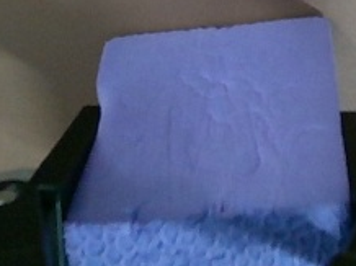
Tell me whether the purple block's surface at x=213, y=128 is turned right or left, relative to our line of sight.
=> Left
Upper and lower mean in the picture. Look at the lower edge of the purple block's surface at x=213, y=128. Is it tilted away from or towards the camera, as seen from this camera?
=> Towards the camera
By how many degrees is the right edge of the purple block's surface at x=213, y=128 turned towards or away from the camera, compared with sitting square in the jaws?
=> 6° towards the camera
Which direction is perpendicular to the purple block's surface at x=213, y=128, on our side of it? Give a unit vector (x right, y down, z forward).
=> (-0.20, -0.63, -0.75)
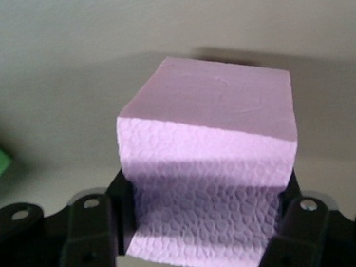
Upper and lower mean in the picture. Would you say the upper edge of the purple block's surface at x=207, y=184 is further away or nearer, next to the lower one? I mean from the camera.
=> Nearer
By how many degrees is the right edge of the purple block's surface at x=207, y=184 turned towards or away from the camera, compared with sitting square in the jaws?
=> 4° towards the camera
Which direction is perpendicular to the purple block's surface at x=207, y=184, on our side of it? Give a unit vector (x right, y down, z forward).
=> (-0.19, 0.50, -0.84)
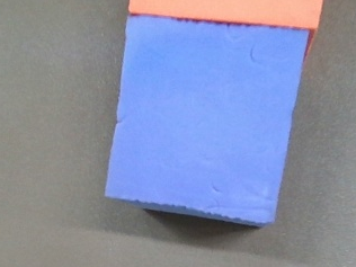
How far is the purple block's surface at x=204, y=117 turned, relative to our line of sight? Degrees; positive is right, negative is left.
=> -6
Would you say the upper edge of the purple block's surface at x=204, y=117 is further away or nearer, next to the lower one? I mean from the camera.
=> Further away
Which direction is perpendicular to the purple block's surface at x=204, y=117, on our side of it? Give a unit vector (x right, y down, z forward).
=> (-0.16, -0.20, -0.97)
